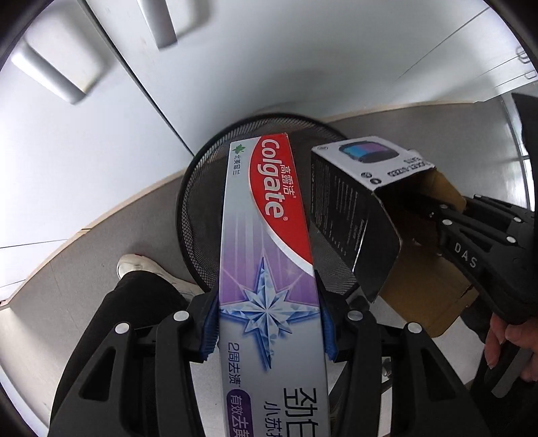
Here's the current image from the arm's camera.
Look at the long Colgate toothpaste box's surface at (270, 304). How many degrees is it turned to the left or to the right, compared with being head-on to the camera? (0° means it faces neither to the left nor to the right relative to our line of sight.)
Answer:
1° left
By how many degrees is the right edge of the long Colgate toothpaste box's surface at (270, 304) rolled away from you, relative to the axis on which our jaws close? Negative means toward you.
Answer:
-2
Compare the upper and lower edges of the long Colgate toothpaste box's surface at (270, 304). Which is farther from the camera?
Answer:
upper
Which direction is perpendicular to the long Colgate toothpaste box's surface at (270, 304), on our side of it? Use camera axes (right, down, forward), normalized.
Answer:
(-0.03, -0.59, -0.81)
